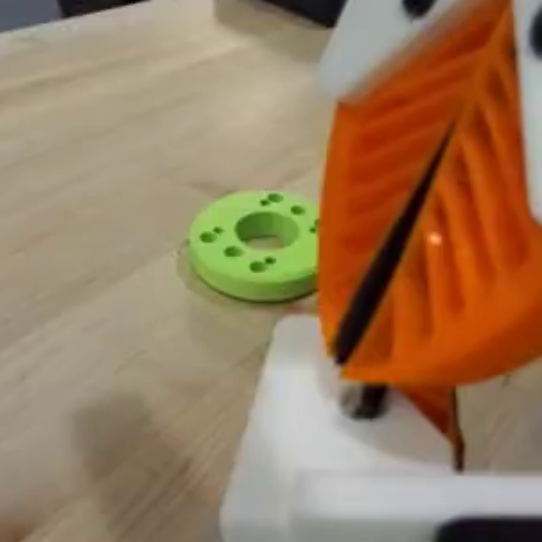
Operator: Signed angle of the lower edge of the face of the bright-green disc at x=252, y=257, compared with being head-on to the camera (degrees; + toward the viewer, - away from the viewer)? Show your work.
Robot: Normal (right, down, forward): (0.02, -0.75, -0.67)
Result: 49
